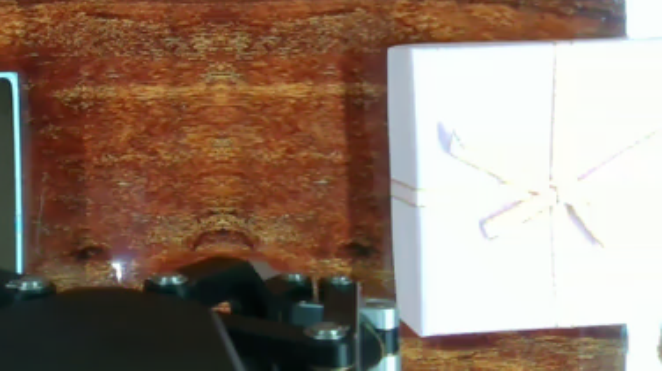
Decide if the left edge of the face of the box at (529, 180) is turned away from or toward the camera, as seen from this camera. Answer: Toward the camera
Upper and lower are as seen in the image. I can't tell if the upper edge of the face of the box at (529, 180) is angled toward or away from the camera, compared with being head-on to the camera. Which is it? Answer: Toward the camera
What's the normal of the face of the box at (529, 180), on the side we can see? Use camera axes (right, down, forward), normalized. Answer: x=0.29, y=0.16, z=-0.94
